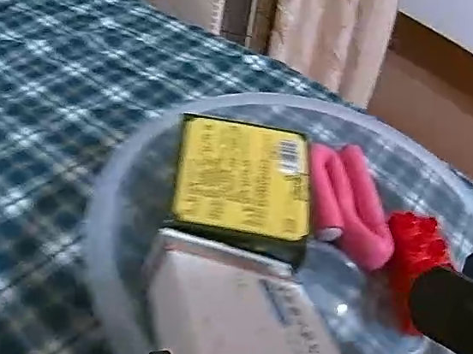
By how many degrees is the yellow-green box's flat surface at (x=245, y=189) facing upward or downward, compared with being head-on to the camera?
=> up by 40 deg
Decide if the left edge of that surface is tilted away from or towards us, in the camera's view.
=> towards
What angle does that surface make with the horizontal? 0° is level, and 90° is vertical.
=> 11 deg
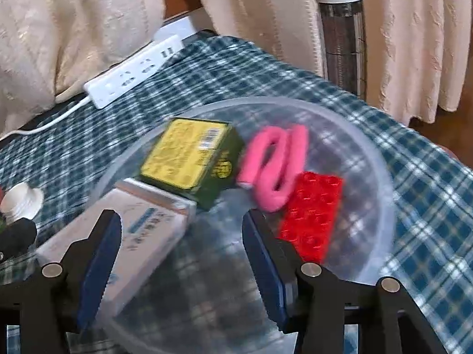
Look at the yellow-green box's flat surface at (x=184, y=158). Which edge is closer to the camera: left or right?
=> right
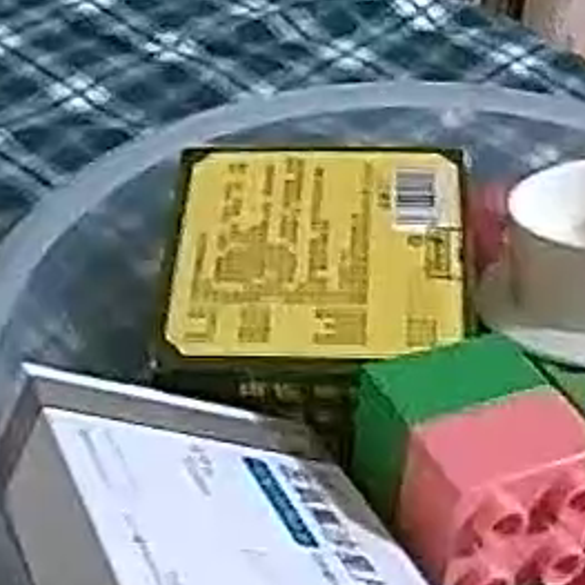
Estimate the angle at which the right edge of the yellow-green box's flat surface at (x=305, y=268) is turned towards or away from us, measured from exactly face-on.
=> towards by 4 deg
